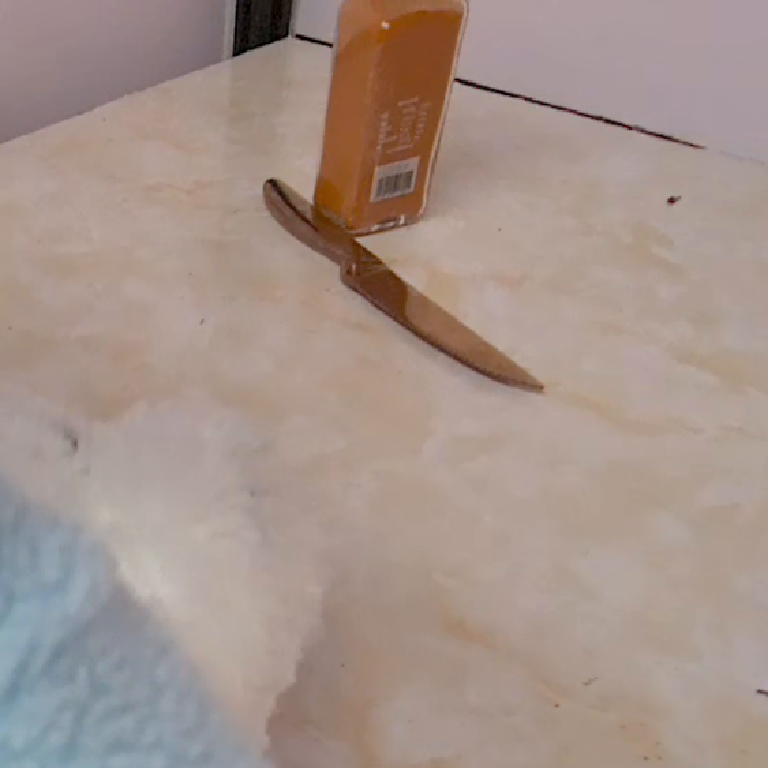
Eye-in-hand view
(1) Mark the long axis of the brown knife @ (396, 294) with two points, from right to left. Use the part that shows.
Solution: (533, 400) and (261, 189)
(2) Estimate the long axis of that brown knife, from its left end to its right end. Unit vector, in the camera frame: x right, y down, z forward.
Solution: (0.56, 0.49, -0.67)
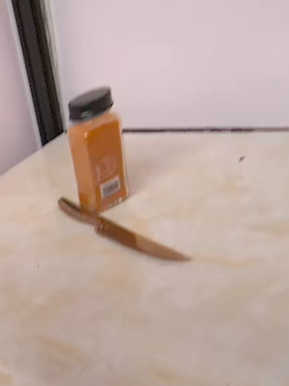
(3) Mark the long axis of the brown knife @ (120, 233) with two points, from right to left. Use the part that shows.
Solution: (186, 264) and (57, 203)
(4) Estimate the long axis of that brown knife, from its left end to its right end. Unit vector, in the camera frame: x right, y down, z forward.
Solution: (0.63, 0.25, -0.74)
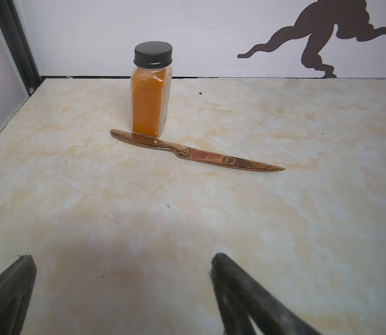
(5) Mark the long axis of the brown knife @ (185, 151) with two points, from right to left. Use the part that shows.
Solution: (282, 175) and (110, 133)
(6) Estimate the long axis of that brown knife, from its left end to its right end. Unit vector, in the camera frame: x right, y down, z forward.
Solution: (0.96, 0.25, 0.09)
